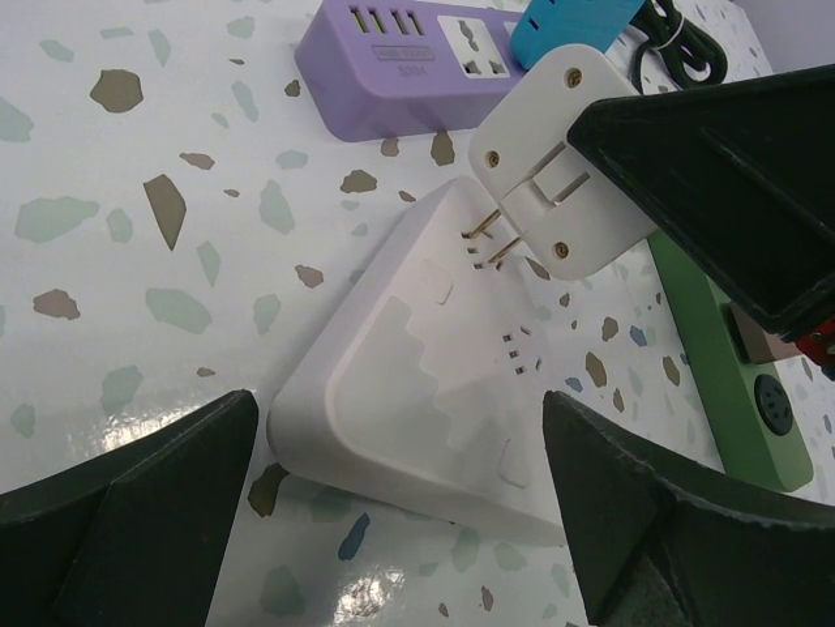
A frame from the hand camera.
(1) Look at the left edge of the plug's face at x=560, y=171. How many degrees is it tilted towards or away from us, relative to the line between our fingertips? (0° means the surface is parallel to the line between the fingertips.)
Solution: 35° away
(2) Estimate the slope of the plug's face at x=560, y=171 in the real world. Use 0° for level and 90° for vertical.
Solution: 75°
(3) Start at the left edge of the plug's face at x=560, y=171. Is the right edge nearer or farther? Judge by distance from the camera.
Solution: nearer
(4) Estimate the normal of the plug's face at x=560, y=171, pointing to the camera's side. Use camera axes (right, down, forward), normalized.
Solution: x=-0.57, y=0.22, z=-0.79
